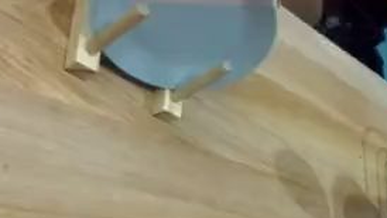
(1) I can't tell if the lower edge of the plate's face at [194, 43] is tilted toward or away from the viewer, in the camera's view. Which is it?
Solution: Away from the viewer.
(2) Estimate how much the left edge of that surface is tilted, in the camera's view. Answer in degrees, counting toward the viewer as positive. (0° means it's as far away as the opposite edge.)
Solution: 1
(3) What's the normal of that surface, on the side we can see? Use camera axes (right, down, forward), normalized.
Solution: (0.02, 0.82, -0.57)
